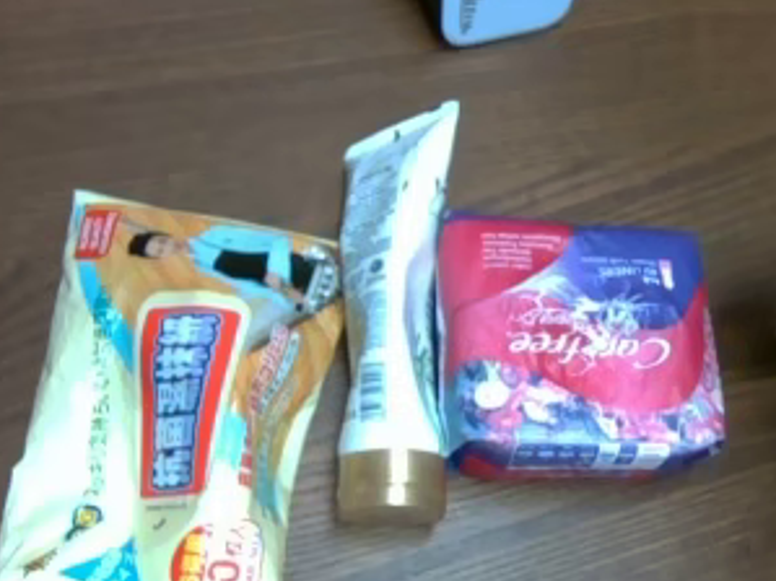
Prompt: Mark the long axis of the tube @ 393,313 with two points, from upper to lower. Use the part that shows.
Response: 395,96 and 391,522

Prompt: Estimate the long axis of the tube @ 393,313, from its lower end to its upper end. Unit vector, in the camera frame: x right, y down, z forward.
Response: (0.02, -0.87, 0.49)

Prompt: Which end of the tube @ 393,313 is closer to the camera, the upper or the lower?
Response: lower

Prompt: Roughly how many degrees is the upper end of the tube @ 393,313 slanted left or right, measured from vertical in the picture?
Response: 1° right

